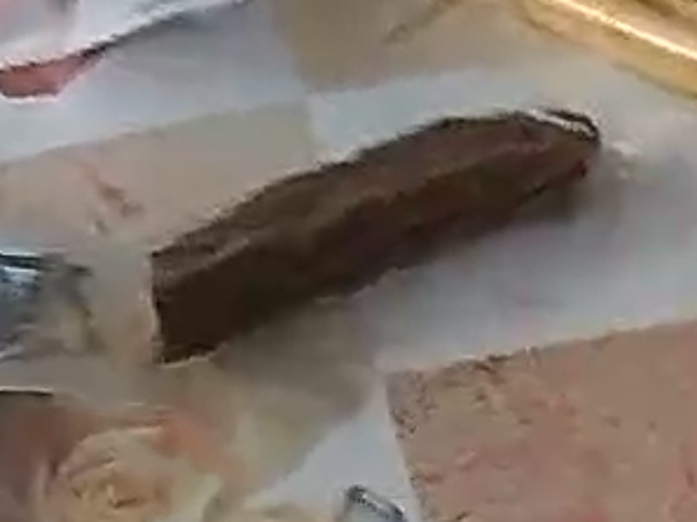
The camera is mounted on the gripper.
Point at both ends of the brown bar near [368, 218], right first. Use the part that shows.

[599, 133] and [140, 314]

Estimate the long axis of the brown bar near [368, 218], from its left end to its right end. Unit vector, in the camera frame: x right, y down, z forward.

x=0.87, y=-0.36, z=0.35

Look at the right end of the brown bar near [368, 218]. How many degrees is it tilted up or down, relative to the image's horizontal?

up by 22 degrees

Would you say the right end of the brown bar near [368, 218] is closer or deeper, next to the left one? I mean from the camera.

deeper

